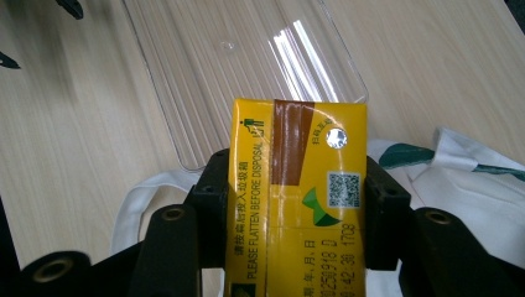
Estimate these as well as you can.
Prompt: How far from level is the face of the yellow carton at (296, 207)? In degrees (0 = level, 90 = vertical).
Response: 6 degrees

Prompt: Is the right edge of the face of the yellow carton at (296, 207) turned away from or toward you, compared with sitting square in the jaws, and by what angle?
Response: toward by 1 degree

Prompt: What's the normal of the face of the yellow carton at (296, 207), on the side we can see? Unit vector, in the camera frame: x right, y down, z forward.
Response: [-0.01, -0.10, -0.99]

